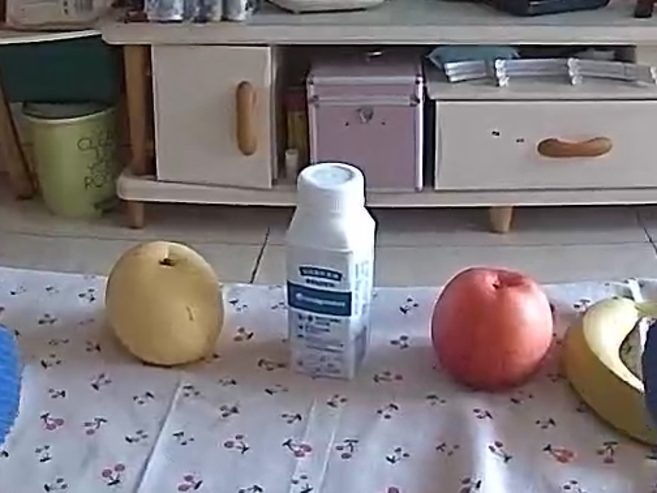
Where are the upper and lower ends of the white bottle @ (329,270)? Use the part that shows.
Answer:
(333,163) and (325,377)
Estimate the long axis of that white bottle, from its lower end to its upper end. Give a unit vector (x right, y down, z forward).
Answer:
[0.03, -0.92, -0.39]
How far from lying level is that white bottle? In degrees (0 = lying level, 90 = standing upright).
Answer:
83 deg
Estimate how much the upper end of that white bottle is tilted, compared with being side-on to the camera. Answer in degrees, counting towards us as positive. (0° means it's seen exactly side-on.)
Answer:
25
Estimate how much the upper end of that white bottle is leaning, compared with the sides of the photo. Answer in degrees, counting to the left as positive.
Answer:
-2
